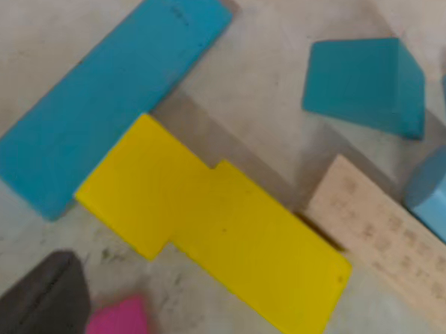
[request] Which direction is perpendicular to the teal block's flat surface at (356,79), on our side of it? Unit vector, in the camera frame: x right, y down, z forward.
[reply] x=-0.55, y=-0.24, z=-0.80
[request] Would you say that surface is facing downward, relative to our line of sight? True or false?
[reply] false
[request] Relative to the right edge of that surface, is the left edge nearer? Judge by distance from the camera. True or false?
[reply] false
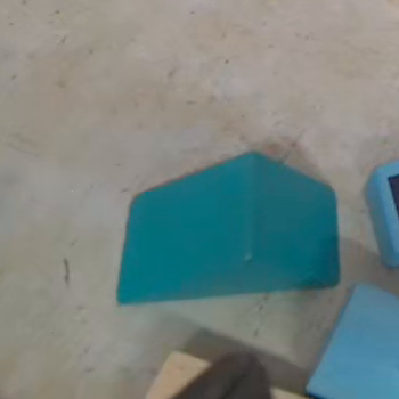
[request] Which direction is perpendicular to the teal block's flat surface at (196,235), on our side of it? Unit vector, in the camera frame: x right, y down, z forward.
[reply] x=-0.65, y=-0.29, z=-0.70
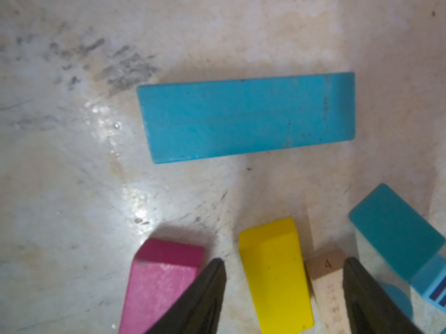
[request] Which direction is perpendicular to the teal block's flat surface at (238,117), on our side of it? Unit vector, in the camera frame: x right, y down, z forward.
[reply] x=-0.10, y=0.24, z=-0.96
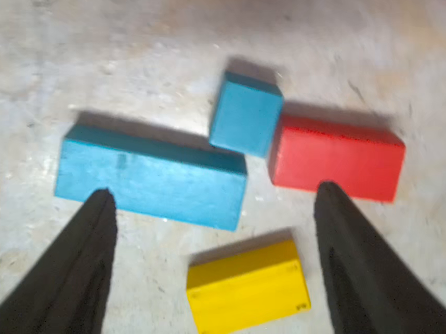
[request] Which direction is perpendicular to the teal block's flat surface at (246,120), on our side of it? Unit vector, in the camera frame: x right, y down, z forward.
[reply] x=0.05, y=0.49, z=-0.87
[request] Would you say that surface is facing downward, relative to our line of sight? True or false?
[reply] true
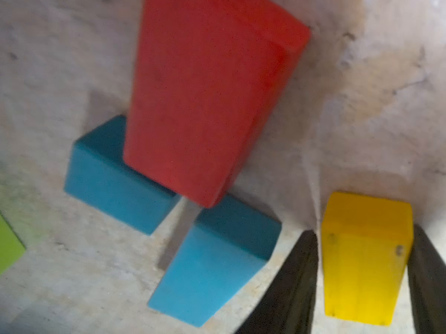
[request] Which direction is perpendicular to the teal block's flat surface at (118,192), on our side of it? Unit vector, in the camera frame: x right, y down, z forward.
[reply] x=-0.47, y=0.65, z=-0.60
